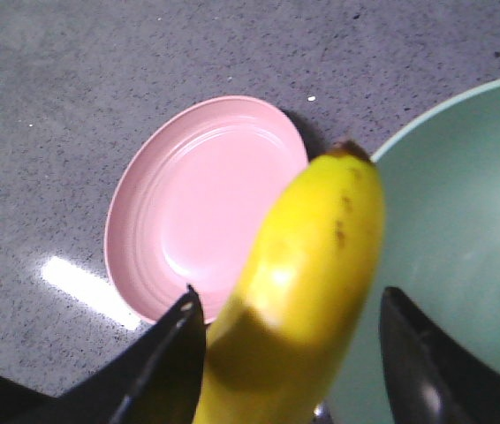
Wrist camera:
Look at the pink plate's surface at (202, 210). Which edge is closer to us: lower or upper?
Lower
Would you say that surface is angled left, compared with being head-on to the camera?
Yes
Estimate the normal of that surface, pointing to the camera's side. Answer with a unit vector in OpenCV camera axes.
[-0.51, -0.35, -0.78]
